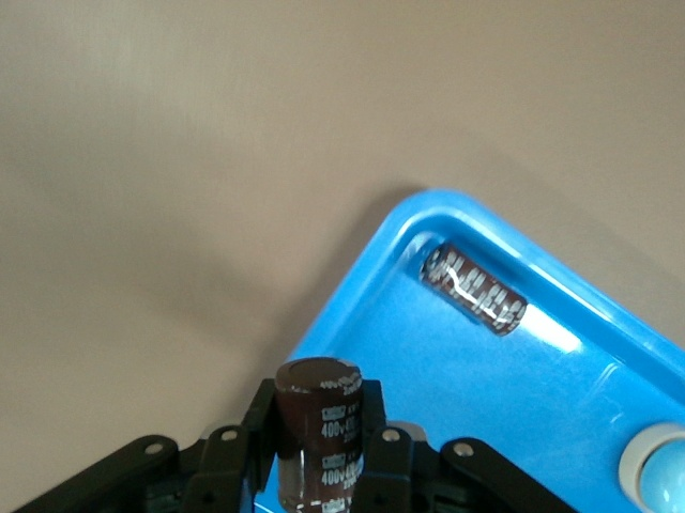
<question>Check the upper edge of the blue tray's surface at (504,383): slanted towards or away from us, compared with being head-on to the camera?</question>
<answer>Towards</answer>
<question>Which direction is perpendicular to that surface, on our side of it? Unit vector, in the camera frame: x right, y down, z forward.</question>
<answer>x=0.04, y=0.11, z=-0.99</answer>
